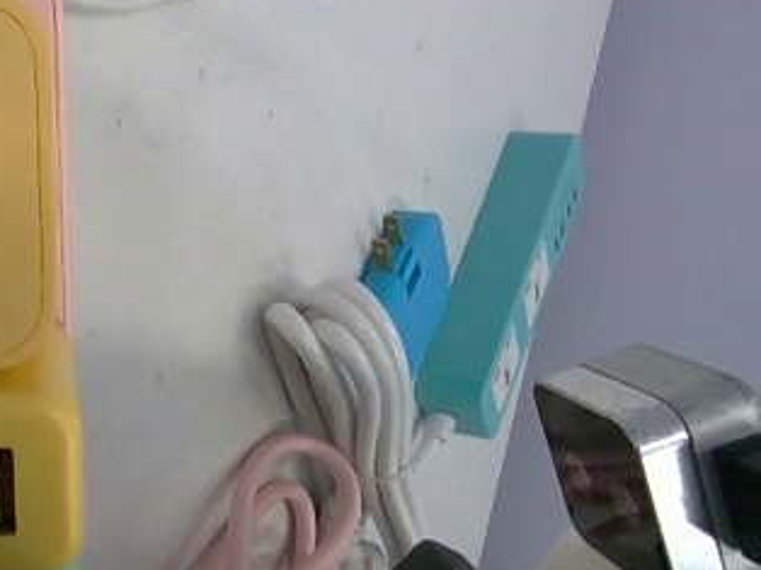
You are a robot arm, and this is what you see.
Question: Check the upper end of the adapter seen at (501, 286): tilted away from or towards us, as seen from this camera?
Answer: Away.

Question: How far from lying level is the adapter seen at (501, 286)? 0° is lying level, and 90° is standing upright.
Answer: 0°.

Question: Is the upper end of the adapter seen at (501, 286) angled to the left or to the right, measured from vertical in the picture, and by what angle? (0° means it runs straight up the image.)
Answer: Right by 20°.

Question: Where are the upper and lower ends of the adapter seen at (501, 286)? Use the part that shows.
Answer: (558, 131) and (448, 429)

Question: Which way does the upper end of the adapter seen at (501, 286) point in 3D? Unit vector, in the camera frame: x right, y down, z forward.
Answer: [0.30, -0.82, 0.48]

